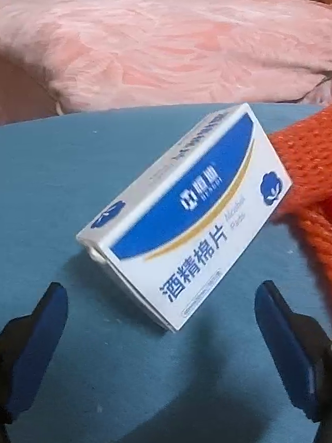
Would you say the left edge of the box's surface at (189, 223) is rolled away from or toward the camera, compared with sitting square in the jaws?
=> toward
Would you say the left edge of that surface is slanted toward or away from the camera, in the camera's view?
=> toward
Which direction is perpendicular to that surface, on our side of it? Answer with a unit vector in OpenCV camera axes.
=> (0.54, 0.07, -0.84)
